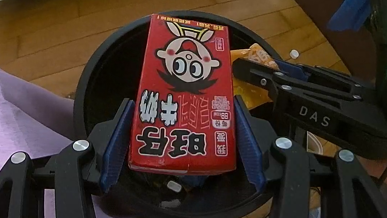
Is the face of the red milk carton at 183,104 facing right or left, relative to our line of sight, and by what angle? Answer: 9° right
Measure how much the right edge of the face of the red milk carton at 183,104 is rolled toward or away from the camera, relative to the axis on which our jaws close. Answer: 7° away
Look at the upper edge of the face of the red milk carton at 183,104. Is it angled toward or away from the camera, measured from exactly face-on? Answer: away
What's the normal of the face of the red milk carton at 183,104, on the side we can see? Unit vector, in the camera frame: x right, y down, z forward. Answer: x=0.19, y=-0.30, z=-0.94
